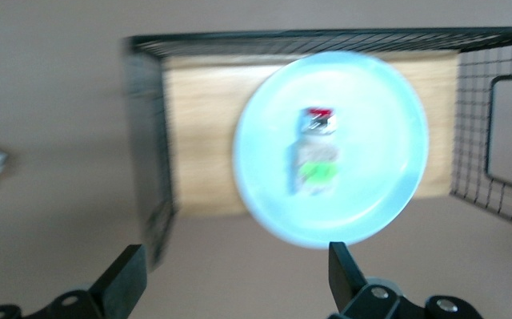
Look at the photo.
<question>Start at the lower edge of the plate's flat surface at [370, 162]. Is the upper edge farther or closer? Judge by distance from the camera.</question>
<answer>Closer.</answer>
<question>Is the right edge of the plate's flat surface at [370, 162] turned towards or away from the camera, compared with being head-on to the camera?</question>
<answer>Away from the camera.</answer>
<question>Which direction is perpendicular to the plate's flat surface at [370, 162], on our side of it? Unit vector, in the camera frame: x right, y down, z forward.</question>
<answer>x=0.11, y=0.26, z=-0.96</answer>
